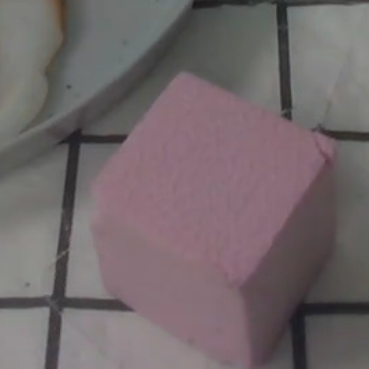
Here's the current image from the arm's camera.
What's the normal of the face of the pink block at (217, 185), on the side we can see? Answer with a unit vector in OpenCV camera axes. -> x=-0.13, y=-0.53, z=-0.84
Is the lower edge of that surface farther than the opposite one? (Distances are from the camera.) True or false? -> False.
